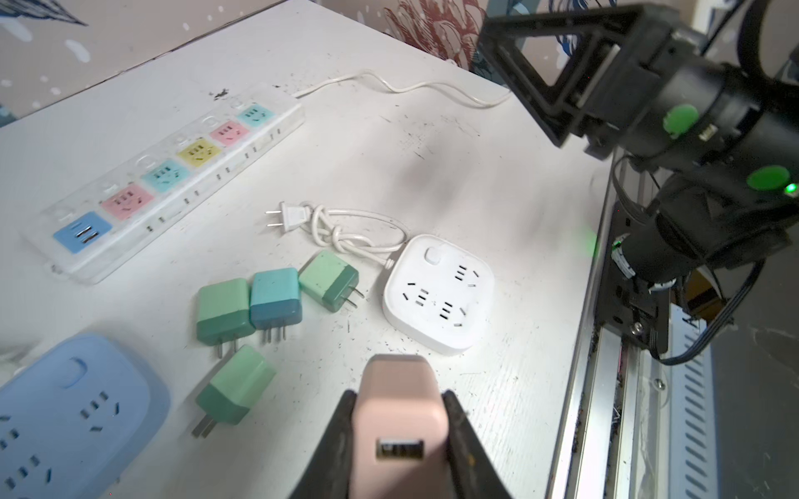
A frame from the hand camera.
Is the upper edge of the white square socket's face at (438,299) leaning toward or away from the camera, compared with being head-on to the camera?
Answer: Away.
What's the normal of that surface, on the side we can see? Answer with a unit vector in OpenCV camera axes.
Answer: (0.11, -0.51, -0.85)
